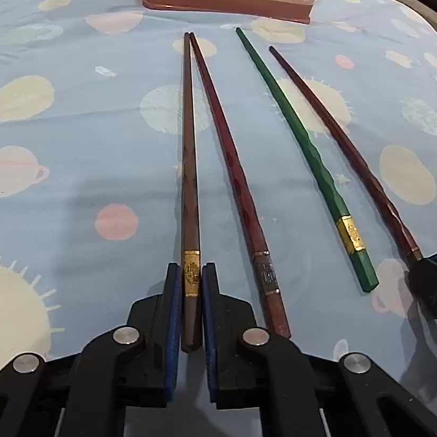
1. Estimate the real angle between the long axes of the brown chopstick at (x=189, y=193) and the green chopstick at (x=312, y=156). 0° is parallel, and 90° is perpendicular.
9°
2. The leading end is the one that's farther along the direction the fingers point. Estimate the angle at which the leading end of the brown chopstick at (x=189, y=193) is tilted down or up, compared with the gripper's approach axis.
up by 36°
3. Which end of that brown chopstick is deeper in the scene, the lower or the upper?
upper
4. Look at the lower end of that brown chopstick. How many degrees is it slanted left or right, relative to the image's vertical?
right by 1°
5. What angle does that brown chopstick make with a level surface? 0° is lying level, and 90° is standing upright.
2°
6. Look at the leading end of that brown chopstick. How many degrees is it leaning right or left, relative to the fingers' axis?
left by 1°
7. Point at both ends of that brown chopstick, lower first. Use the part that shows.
(x=192, y=352) and (x=186, y=33)
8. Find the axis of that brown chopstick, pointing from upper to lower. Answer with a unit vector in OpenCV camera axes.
[0.07, 0.84, -0.54]
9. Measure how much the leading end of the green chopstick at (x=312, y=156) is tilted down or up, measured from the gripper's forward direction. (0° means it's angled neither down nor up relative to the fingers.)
up by 38°
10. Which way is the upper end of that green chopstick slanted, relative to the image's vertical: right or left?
left
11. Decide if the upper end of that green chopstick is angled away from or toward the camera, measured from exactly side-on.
away
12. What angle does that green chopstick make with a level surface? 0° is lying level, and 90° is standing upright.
1°
